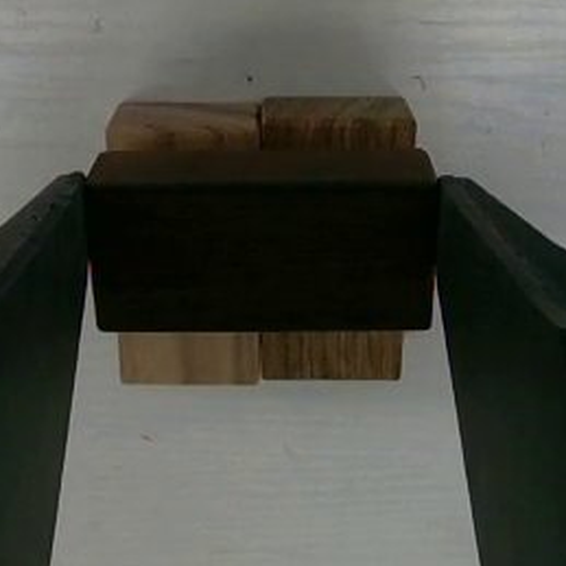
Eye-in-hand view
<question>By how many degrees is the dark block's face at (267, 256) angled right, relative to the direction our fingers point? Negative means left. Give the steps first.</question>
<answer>Normal (right, down, forward): (0.00, 0.53, -0.85)
Fingers: (0.00, -0.90, 0.44)
Result: 0</answer>
